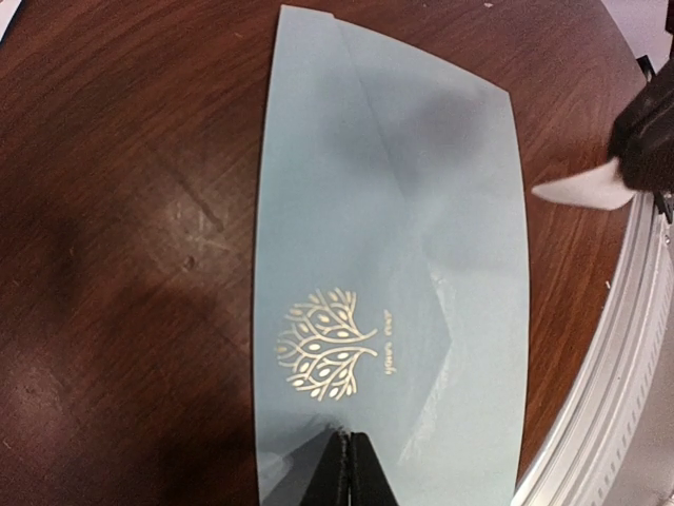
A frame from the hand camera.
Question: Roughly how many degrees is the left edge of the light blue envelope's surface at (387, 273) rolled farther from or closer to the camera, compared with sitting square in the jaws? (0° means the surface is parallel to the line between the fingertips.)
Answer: 26° closer

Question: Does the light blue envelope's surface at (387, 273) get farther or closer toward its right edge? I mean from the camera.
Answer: farther

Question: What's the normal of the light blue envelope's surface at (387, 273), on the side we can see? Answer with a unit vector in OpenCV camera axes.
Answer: [0.40, -0.12, -0.91]

